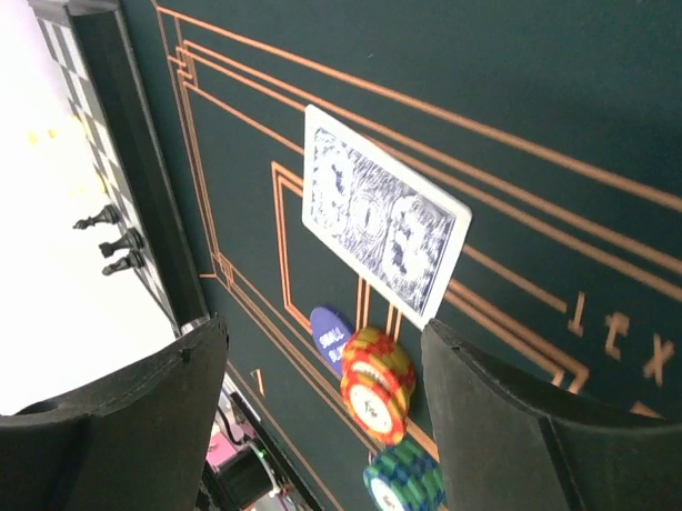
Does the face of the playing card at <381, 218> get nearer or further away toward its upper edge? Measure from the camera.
Nearer
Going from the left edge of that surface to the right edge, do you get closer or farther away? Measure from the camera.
Closer
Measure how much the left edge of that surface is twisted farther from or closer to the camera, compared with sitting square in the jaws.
Farther by 52 degrees
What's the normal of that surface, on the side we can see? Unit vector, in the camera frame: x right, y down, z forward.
(-0.77, 0.38, -0.51)
